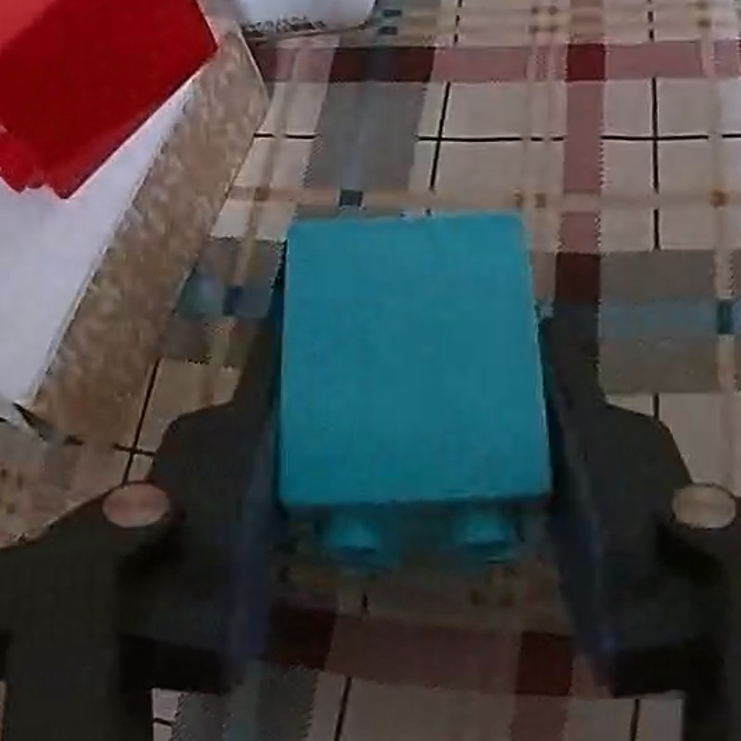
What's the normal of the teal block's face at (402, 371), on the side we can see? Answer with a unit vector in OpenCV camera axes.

(-0.12, -0.35, -0.93)

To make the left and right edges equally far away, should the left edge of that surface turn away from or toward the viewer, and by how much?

turn it toward the viewer by 5°

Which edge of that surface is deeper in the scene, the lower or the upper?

the upper edge

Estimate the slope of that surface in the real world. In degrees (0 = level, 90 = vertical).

6°

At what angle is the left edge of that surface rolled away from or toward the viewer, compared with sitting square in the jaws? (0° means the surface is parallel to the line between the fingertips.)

away from the viewer by 5°

